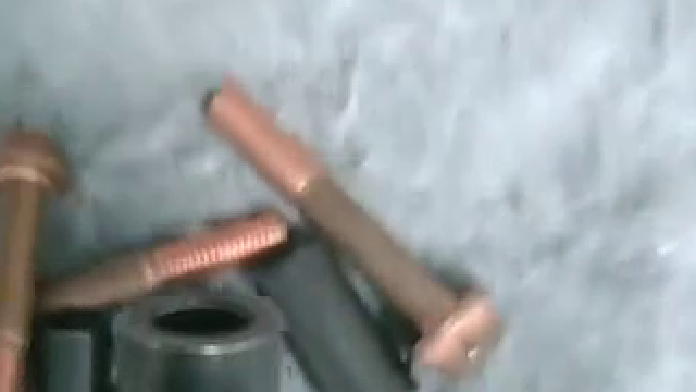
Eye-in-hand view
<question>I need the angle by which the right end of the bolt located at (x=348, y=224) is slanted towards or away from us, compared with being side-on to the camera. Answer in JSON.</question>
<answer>{"direction": "towards", "degrees": 18}</answer>
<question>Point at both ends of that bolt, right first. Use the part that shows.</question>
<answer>(x=486, y=356) and (x=211, y=94)</answer>
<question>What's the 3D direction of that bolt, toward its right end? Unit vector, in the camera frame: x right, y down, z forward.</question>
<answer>x=0.69, y=0.65, z=-0.31</answer>
